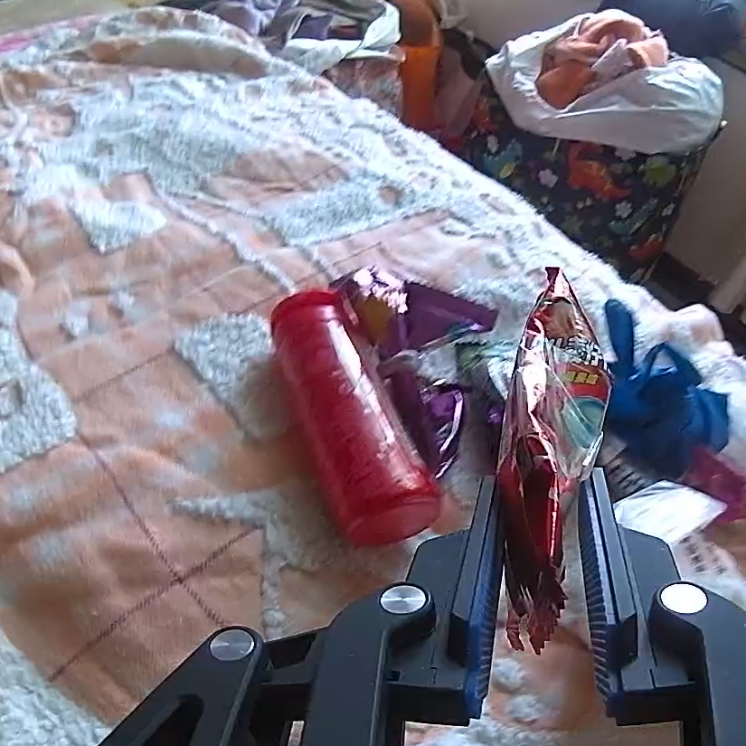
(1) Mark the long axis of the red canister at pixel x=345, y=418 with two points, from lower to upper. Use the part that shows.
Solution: x=400, y=540 and x=297, y=293
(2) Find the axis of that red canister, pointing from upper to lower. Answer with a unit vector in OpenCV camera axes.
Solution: (0.35, 0.75, -0.56)
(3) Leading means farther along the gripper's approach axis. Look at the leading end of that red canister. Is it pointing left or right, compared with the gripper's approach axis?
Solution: left
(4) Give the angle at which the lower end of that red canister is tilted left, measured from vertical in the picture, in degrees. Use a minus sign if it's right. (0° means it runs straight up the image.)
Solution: -23
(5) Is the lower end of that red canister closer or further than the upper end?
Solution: closer
